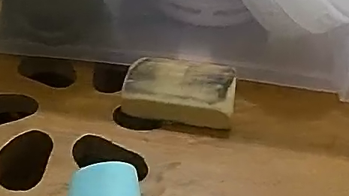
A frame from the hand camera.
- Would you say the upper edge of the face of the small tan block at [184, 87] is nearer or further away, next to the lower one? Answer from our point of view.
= further away
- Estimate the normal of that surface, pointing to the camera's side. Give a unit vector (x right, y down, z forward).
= [0.02, -0.69, -0.72]
